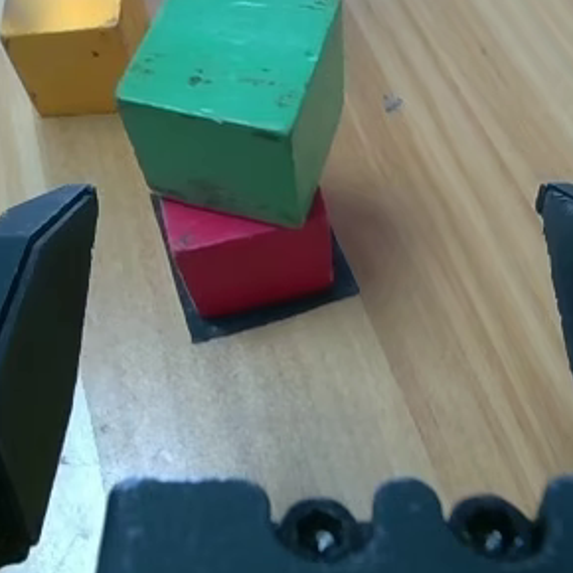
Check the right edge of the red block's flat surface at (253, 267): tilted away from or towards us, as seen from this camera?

Away from us

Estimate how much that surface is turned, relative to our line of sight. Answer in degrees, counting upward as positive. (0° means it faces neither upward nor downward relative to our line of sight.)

-58

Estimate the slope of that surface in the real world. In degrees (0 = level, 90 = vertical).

87°

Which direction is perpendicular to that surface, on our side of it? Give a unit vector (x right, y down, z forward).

[0.23, 0.84, -0.49]

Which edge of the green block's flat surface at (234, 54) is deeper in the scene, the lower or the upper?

The upper edge

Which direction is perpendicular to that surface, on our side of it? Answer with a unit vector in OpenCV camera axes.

[-0.05, -0.43, -0.90]

